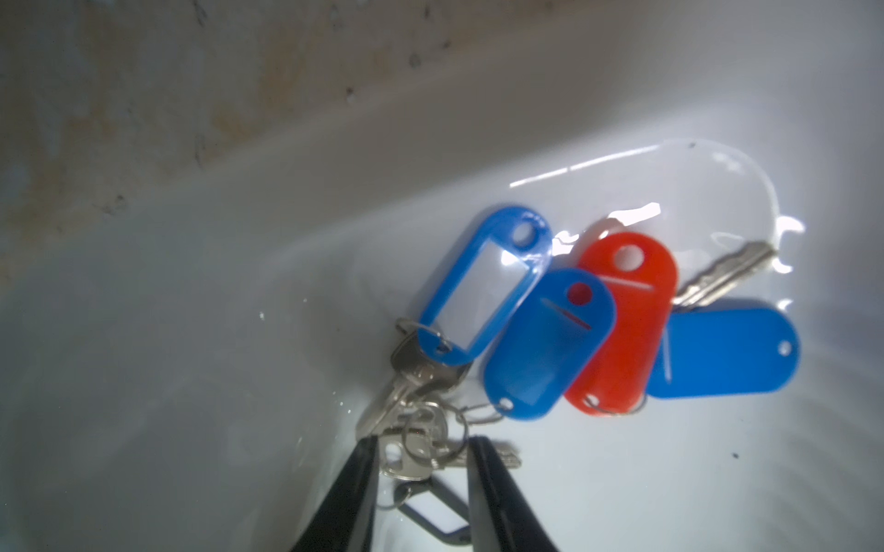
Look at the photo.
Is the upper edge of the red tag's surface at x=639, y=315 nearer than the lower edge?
yes
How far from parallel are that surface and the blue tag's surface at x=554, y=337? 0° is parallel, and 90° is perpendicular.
12 degrees
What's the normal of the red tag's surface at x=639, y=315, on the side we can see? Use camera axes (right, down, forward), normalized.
(-0.08, 0.22, -0.97)
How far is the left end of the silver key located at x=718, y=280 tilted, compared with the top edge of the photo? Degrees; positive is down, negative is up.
34
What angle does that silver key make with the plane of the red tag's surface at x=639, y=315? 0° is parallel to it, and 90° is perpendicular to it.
6 degrees
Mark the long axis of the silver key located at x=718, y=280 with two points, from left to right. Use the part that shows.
x=673, y=310 and x=771, y=245
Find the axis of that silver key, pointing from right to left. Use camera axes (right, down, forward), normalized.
(-0.71, 0.63, 0.31)
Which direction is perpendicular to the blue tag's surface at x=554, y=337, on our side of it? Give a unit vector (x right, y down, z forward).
(-0.28, 0.17, -0.94)
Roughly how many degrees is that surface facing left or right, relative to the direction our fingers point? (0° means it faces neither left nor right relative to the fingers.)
left by 19 degrees
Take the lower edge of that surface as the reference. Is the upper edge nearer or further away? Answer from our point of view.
nearer
